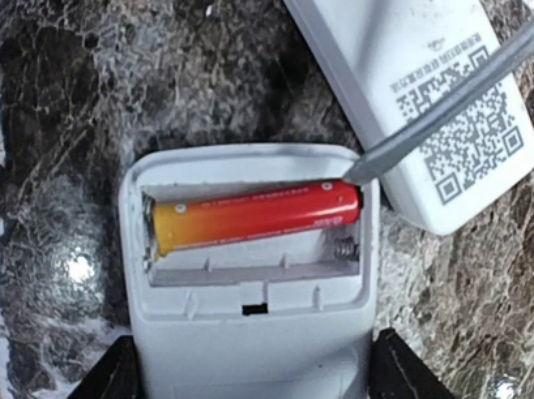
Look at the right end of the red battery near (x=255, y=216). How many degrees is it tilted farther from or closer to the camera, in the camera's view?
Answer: 3 degrees farther
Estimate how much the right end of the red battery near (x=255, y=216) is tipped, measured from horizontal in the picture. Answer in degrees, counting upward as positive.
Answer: 9
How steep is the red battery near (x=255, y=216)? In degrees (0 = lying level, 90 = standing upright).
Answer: 2 degrees
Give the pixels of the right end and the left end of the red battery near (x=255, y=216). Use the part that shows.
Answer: (x=360, y=197) and (x=149, y=232)
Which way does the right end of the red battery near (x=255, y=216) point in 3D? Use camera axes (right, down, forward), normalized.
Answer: [0.98, -0.16, 0.08]
